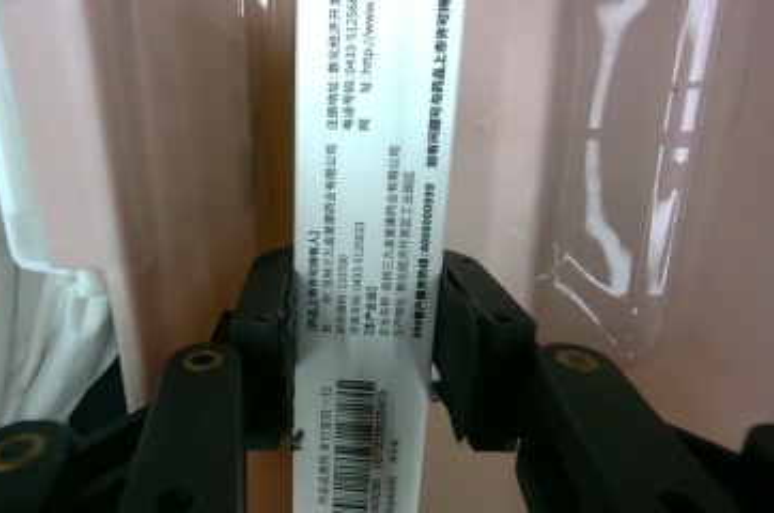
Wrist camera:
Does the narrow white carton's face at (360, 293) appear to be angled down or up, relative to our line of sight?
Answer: down
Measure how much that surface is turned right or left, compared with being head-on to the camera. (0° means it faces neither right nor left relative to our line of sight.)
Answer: 2 degrees right
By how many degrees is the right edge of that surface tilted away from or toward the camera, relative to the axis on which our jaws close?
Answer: 3 degrees toward the camera
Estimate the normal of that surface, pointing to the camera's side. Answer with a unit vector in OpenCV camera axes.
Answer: (0.09, 0.28, -0.96)
